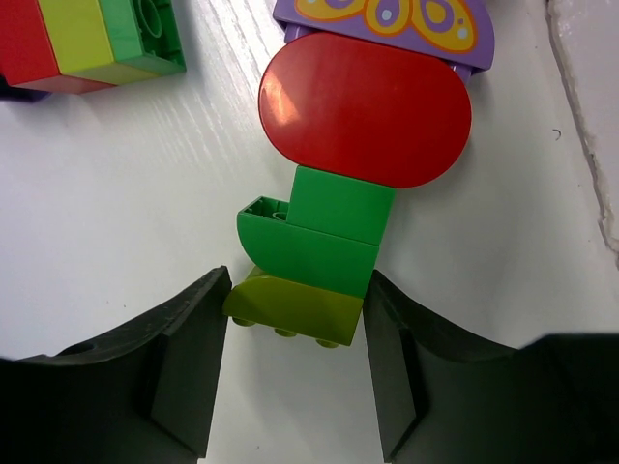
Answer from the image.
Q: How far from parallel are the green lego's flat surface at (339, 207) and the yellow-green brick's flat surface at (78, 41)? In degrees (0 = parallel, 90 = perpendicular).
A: 2°
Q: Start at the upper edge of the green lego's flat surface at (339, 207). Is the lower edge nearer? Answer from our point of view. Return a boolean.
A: false
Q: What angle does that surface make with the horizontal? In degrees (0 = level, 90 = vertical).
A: 1°
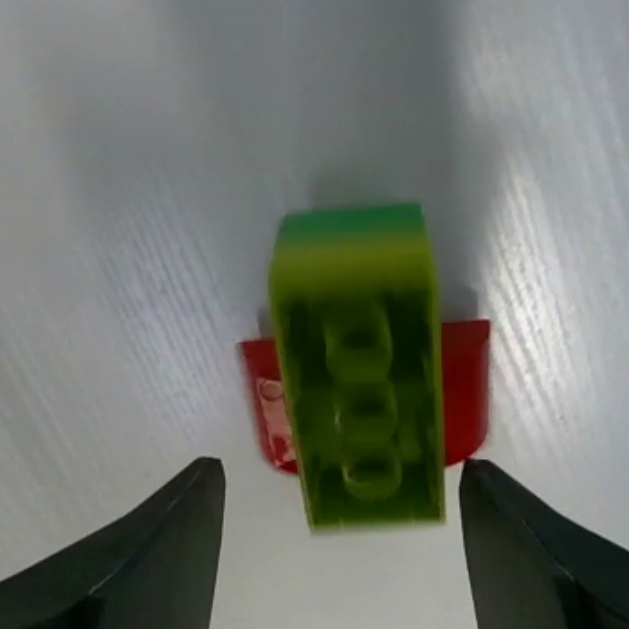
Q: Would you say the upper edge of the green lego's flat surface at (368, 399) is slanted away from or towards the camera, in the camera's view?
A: towards the camera
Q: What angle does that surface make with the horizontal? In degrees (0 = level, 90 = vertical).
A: 0°
